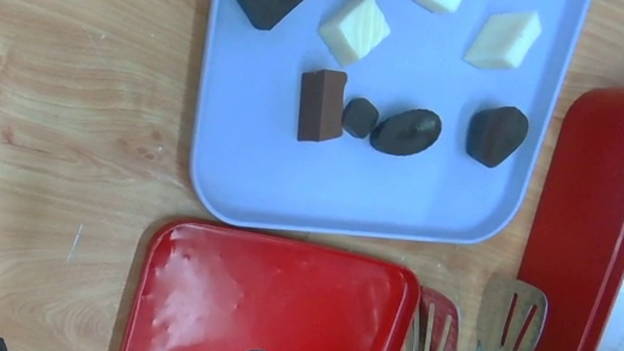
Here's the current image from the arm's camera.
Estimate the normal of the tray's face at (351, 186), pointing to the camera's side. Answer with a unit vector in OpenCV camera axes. x=0.50, y=0.11, z=-0.86
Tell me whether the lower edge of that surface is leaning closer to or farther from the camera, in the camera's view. Farther
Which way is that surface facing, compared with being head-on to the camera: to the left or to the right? Right
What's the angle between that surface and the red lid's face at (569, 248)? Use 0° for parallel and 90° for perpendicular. 88 degrees
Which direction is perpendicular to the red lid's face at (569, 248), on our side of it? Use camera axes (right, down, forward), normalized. x=-0.84, y=-0.07, z=-0.54
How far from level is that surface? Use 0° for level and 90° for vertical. 88 degrees
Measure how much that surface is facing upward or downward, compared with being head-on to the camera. Up by 2 degrees
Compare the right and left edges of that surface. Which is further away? Left
